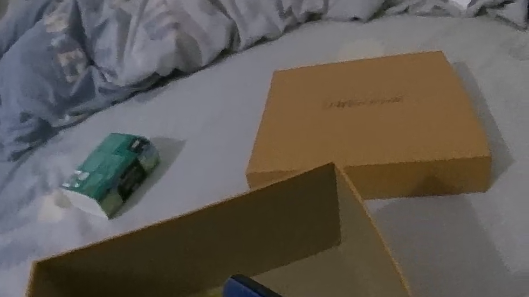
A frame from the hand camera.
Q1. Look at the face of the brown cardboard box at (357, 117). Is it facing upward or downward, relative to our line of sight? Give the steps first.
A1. Normal (right, down, forward): [-0.25, -0.78, -0.58]
Result: Up

